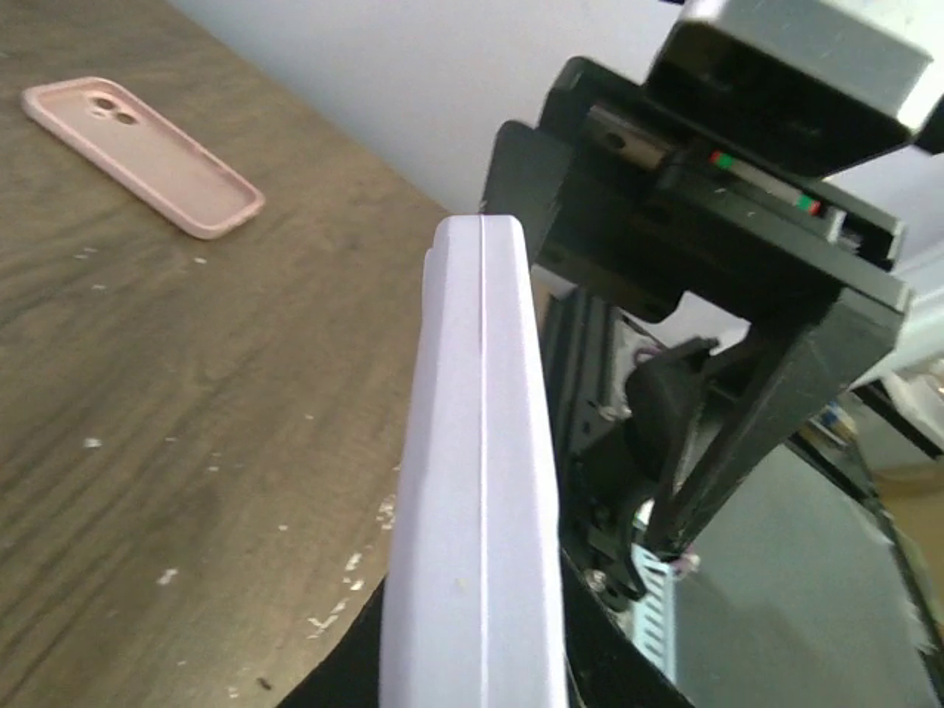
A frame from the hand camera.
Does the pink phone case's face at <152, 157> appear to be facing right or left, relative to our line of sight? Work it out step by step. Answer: Normal (right, down, forward): (0.55, -0.60, -0.59)
Result: Right.
